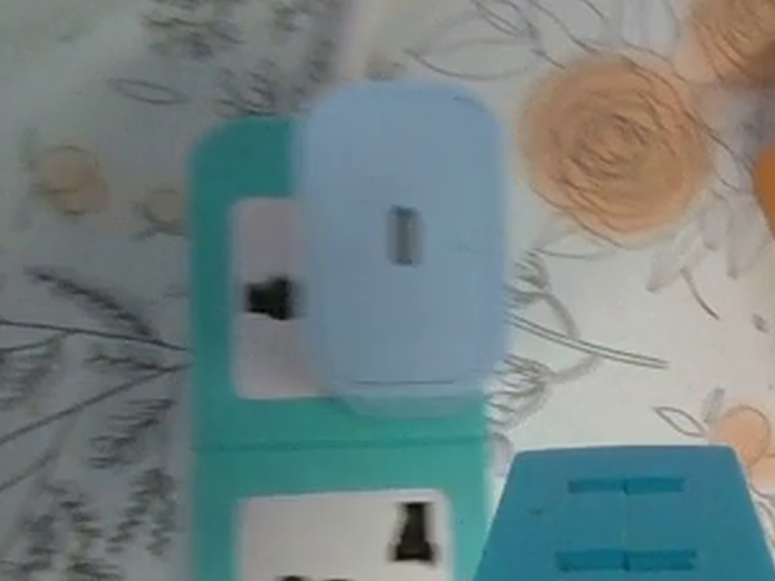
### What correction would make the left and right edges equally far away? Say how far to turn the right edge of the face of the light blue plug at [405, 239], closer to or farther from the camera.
Turn it 1 degree farther from the camera

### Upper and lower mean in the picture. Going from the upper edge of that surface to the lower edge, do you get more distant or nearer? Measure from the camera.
Nearer

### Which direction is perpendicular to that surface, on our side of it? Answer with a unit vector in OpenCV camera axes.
x=-0.03, y=-0.16, z=-0.99

